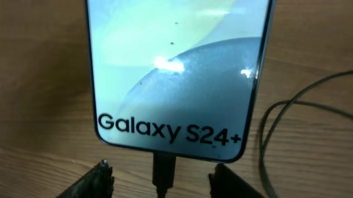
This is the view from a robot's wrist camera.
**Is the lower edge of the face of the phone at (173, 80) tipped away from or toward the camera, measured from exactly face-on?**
Away from the camera.

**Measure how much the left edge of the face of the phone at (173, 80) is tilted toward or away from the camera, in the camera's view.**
Away from the camera by 7 deg.

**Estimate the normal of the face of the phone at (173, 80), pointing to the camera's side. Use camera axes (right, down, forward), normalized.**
(-0.11, 0.28, -0.95)

